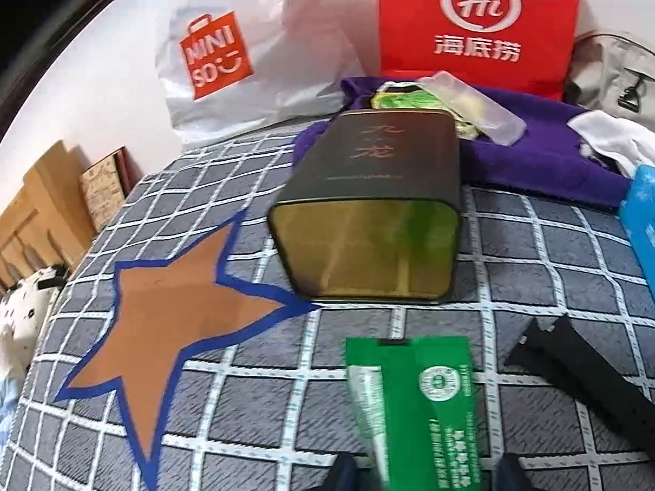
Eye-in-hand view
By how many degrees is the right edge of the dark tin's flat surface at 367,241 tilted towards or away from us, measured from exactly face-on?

towards by 12 degrees

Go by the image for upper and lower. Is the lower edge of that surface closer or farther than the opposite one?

farther

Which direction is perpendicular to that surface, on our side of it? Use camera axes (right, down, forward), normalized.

x=-0.22, y=0.67, z=-0.71

